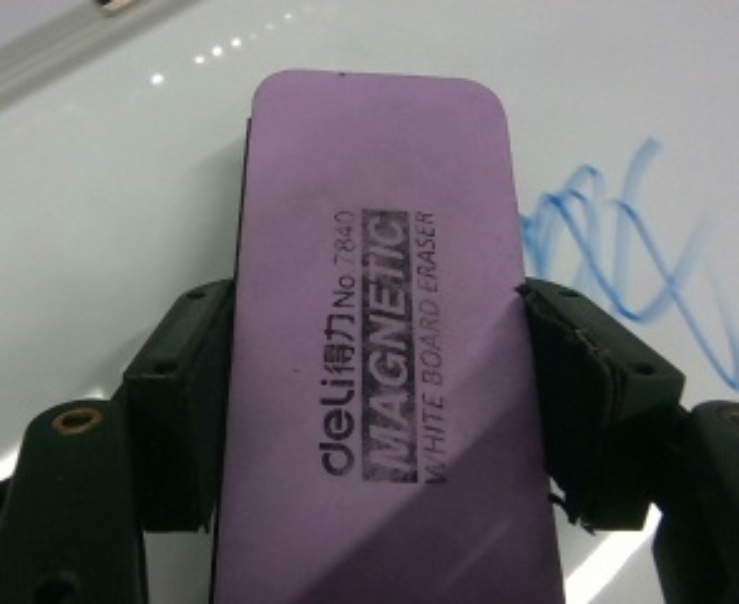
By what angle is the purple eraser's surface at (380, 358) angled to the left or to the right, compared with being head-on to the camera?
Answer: right by 8 degrees
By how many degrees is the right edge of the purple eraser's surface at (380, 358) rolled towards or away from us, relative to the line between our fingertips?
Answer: away by 3 degrees
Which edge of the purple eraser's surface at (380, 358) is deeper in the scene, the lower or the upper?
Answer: upper
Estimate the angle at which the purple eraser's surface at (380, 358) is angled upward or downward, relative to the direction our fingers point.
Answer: up by 38 degrees
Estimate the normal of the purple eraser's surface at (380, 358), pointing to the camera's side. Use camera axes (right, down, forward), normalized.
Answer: x=0.12, y=-0.35, z=-0.93
